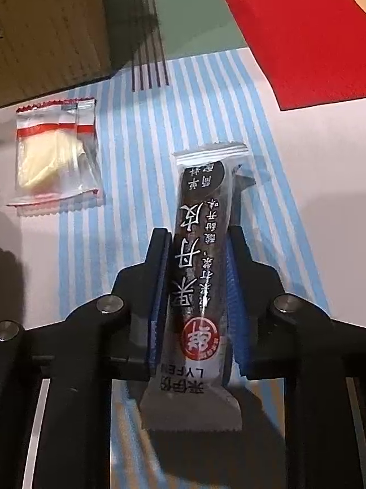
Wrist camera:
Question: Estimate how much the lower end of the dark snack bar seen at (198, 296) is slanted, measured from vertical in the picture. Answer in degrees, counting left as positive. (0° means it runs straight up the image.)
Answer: 4

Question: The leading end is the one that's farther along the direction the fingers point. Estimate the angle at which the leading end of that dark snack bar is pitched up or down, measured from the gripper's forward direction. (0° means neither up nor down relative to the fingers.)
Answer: 41° up

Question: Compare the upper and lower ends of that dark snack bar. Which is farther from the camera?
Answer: the upper end

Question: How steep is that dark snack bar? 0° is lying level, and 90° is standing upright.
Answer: 3°

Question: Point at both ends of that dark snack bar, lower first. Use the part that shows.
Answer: (188, 435) and (207, 155)

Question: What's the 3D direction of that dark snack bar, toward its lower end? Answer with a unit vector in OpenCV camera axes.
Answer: (-0.08, 0.95, -0.30)

